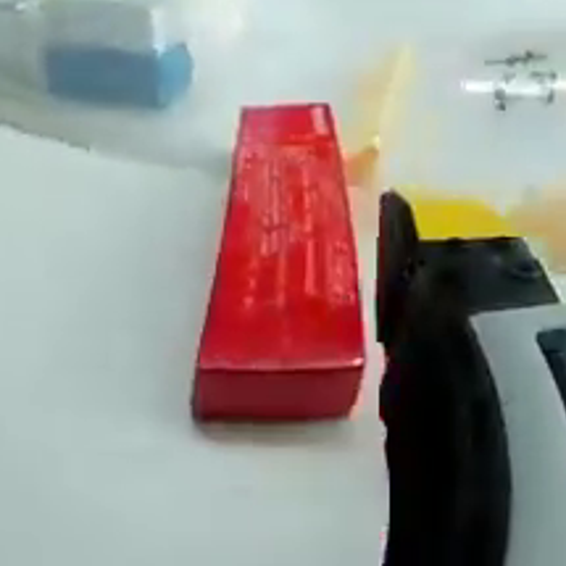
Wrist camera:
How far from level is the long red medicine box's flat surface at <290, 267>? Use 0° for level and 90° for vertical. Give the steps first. Normal (right, down, forward): x=0.03, y=-0.72, z=-0.69
Up: x=0.03, y=-0.71, z=-0.71
Result: 1°
